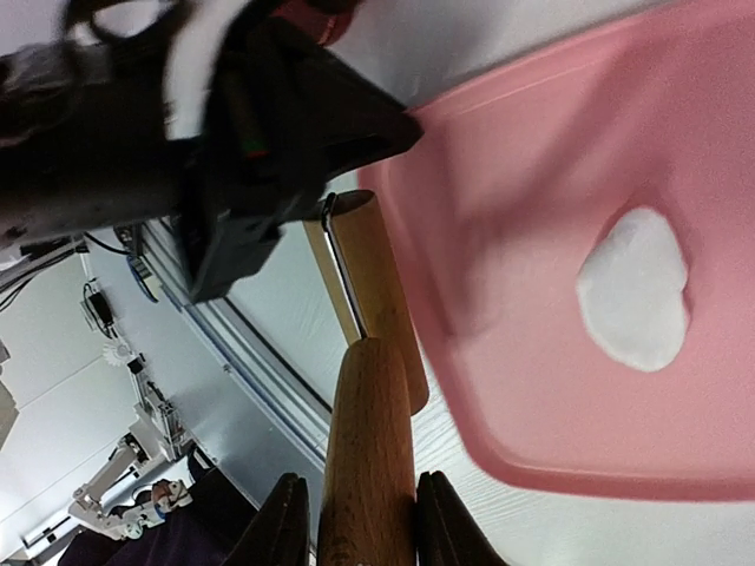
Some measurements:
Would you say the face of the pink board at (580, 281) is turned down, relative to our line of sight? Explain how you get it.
Normal (right, down, forward): (-0.59, 0.44, -0.68)
Result: yes

